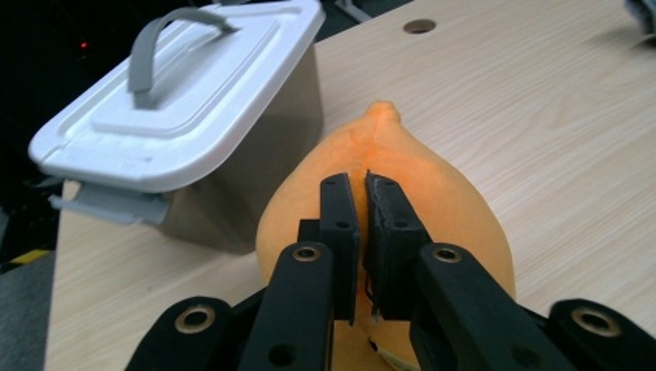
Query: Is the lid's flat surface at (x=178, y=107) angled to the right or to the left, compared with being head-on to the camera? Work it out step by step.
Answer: Normal (right, down, forward): [-0.19, -0.64, -0.75]
Result: To the left.
